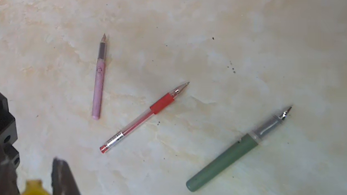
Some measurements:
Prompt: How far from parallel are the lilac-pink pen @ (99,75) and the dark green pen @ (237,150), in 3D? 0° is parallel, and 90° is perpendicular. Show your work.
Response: Ends: upper (104,33); lower (95,119)
Axis, lower to upper (right, down, forward): x=0.05, y=-0.97, z=0.23
Other ends: right (291,107); left (188,189)
Other axis, left to right: x=0.74, y=-0.67, z=-0.03
Result: 47 deg

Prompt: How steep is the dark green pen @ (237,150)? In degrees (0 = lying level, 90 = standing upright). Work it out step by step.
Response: Ends: right (291,107); left (188,189)
Axis, left to right (right, down, forward): x=0.74, y=-0.67, z=-0.03
Up: x=-0.29, y=-0.25, z=-0.92
Result: 1 deg

